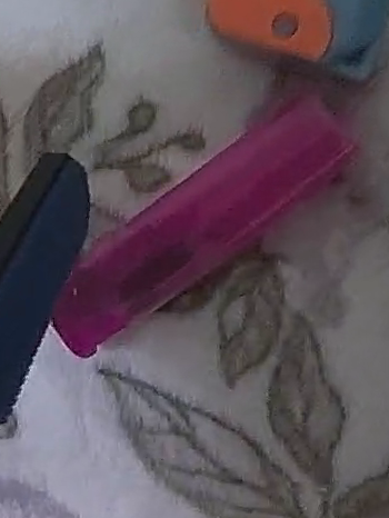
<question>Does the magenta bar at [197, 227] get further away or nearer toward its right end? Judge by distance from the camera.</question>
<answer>nearer</answer>
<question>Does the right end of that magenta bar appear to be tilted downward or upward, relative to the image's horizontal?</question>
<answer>up</answer>
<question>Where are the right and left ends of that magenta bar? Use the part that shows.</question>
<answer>[337, 119] and [54, 329]</answer>
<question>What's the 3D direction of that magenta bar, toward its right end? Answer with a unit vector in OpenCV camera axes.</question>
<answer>x=0.78, y=-0.59, z=-0.22</answer>
